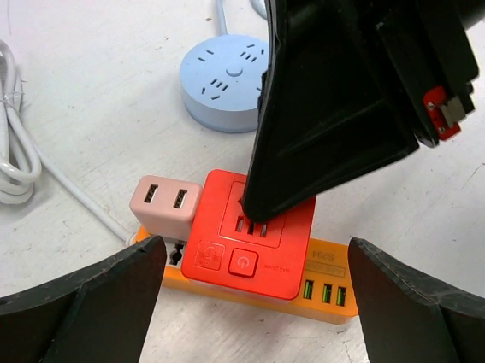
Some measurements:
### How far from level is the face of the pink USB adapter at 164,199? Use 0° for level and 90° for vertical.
5 deg.

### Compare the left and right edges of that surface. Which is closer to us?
The right edge.

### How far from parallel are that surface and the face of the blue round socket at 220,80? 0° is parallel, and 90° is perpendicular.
5 deg.

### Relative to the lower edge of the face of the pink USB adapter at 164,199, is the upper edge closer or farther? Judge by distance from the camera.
Farther.

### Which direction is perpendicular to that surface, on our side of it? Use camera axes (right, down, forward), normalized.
[-0.10, -0.52, -0.85]

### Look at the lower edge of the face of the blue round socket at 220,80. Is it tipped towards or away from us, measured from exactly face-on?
Towards us.

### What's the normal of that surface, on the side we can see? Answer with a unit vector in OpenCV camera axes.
[-0.02, -0.51, -0.86]

